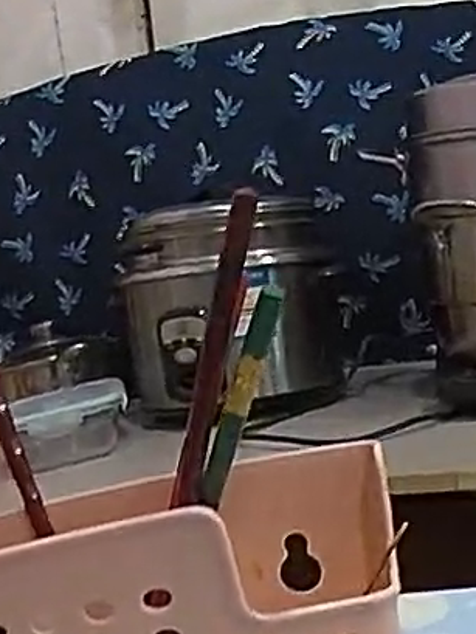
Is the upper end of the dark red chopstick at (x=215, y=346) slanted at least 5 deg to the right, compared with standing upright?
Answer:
yes
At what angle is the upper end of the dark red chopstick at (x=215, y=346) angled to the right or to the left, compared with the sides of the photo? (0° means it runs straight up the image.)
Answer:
12 deg right
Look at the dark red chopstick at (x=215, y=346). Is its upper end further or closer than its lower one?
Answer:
closer
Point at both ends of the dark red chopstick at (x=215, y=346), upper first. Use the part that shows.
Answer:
(x=251, y=187) and (x=184, y=508)
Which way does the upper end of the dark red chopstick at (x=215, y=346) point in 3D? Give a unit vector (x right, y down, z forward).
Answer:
(0.18, -0.98, -0.12)
